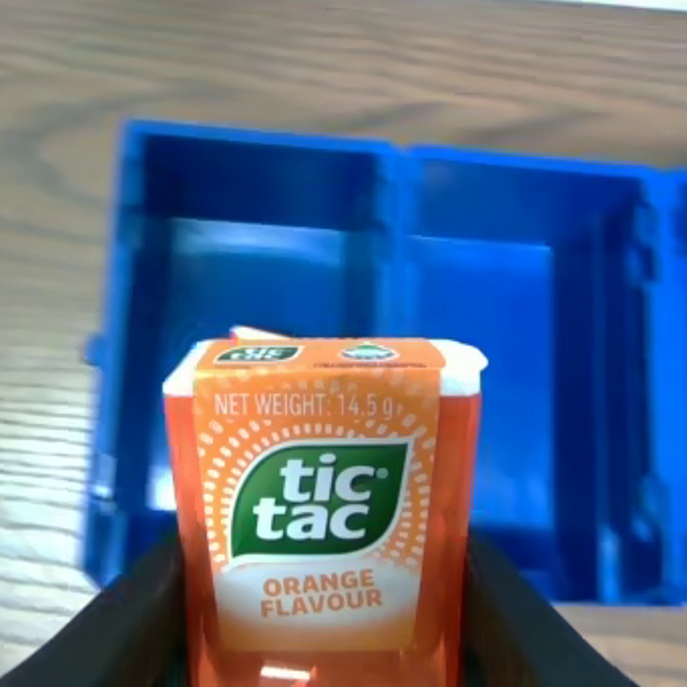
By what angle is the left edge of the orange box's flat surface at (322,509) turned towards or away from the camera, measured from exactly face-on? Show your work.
Normal (right, down, forward): (0.04, 0.23, -0.97)
Result: 0°
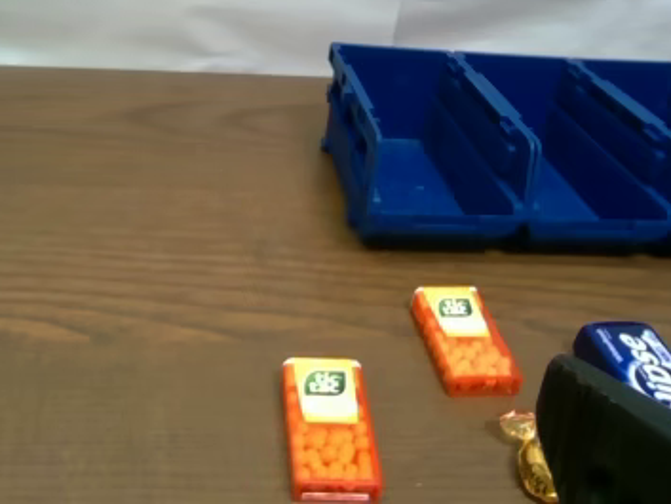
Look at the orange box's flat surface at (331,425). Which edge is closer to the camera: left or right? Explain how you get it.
Normal (right, down, forward): (0.13, -0.76, -0.64)
Result: left
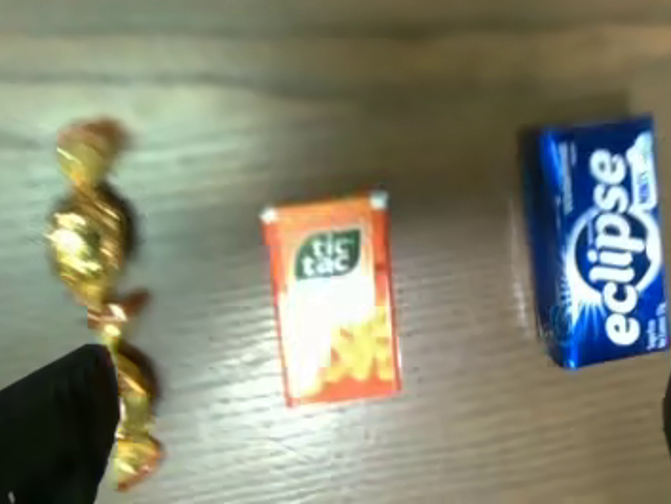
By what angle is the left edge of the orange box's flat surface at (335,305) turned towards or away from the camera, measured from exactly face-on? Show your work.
Normal (right, down, forward): (0.07, 0.21, -0.98)
Result: 4° towards
